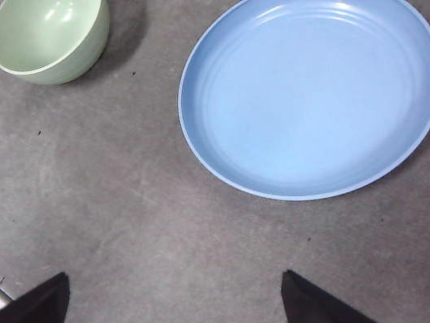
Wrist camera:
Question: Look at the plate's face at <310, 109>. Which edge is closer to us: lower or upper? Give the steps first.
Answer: Normal (right, down, forward): [-0.23, -0.35, -0.91]
Result: The lower edge.

